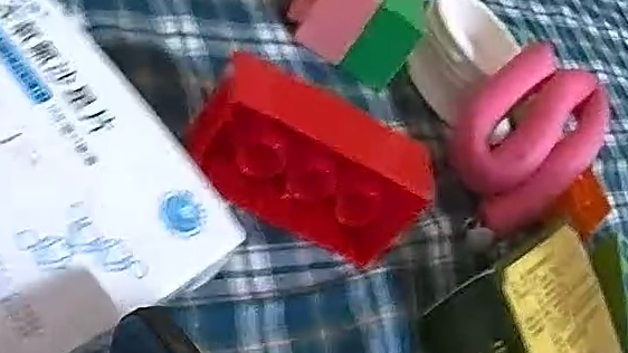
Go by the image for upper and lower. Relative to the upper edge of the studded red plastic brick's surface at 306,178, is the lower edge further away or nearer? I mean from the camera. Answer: further away
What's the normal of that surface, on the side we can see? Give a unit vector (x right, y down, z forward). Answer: (-0.03, 0.66, -0.75)
